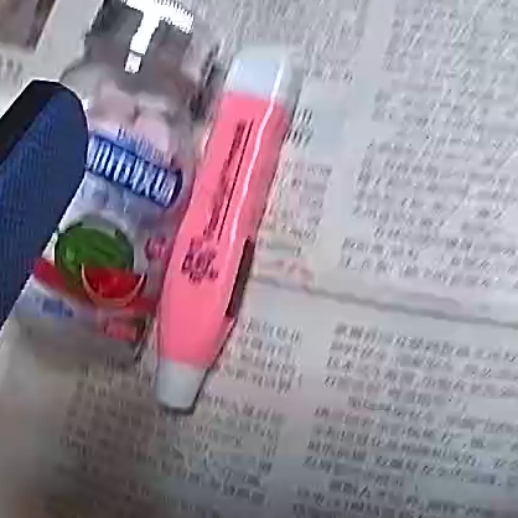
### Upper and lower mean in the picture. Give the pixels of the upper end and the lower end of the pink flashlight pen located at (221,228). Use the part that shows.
(271,44) and (175,411)

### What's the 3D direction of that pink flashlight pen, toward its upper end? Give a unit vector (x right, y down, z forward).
(0.24, -0.96, 0.11)

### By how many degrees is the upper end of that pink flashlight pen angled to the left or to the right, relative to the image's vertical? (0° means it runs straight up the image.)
15 degrees right.

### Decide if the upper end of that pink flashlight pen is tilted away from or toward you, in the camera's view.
Away.

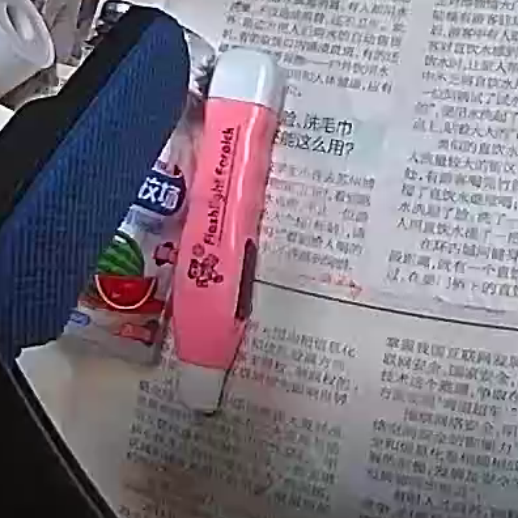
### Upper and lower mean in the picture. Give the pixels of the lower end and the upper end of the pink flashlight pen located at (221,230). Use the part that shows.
(204,411) and (248,48)

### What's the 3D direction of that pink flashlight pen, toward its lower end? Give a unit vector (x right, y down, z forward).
(-0.14, 0.99, -0.03)

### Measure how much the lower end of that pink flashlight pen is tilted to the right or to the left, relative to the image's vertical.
7 degrees left.

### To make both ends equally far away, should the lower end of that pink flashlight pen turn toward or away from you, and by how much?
Turn it 3 degrees away from me.

